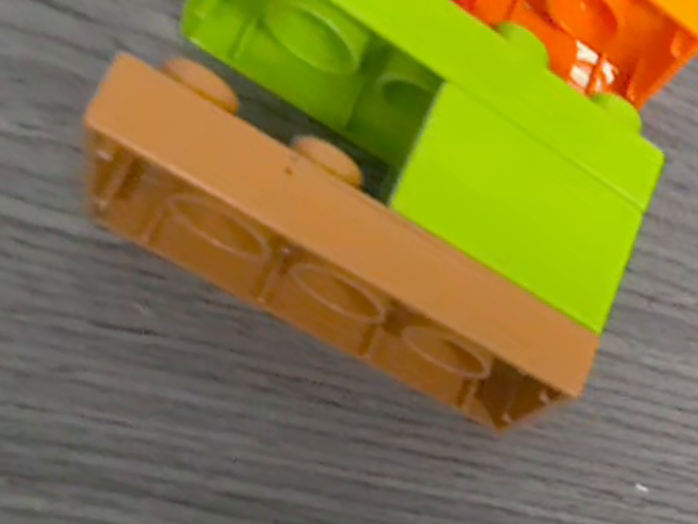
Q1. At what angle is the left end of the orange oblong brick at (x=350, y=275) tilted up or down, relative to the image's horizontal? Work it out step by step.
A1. Ends: left (x=83, y=116); right (x=573, y=407)
Result: Up by 31 degrees

